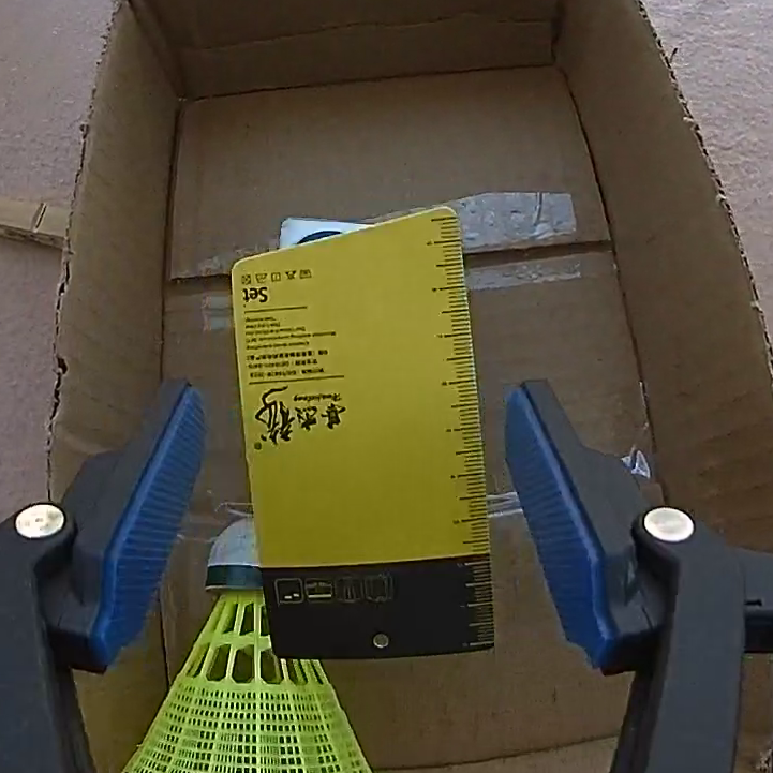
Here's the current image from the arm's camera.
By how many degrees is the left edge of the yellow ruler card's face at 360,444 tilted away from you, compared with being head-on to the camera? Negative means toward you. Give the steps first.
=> Normal (right, down, forward): [-0.04, 0.03, -1.00]
Result: 4
